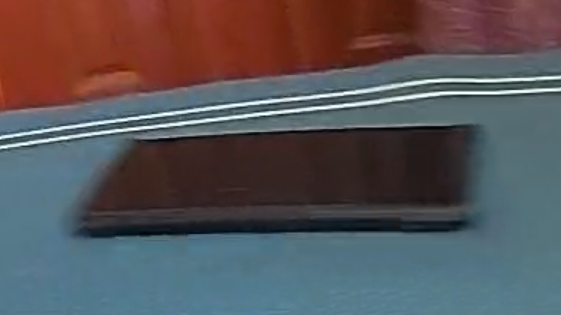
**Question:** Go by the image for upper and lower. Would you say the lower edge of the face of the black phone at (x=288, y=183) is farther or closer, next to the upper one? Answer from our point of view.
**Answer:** Closer.

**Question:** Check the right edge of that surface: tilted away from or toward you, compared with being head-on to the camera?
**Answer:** Toward.

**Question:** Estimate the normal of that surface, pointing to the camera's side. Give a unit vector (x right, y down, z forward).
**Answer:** [-0.17, -0.88, -0.45]

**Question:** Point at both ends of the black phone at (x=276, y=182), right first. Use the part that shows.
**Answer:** (x=478, y=178) and (x=73, y=192)

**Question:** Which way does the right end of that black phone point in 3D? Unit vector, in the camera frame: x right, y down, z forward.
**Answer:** [0.96, -0.05, -0.27]

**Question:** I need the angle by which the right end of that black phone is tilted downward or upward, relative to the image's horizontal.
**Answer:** 2° up.

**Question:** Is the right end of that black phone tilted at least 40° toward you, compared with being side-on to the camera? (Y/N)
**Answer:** N

